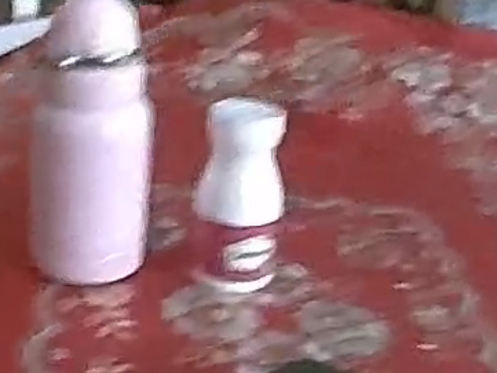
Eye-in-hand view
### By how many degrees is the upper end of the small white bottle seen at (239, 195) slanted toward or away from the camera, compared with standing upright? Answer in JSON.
{"direction": "away", "degrees": 18}

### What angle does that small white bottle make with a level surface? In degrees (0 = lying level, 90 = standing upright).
72°

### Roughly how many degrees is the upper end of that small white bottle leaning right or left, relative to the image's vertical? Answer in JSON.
{"direction": "right", "degrees": 5}

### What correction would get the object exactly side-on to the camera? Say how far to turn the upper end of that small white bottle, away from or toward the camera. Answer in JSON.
{"turn": "away", "degrees": 4}

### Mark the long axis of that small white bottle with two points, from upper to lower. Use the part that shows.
(246, 99) and (230, 292)

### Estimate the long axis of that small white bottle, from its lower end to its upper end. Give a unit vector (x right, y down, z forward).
(0.09, -0.99, -0.06)

